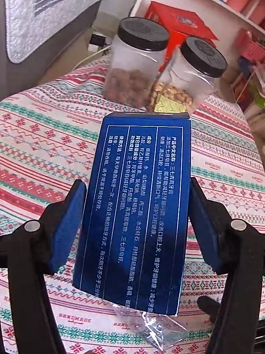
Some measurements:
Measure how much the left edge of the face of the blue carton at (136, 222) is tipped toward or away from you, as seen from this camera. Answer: Away by 11°
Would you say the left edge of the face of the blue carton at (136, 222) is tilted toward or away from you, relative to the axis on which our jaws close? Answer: Away
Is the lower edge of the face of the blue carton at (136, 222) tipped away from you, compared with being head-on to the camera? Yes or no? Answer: No
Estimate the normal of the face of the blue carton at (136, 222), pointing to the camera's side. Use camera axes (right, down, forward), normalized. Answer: [-0.21, -0.34, -0.92]
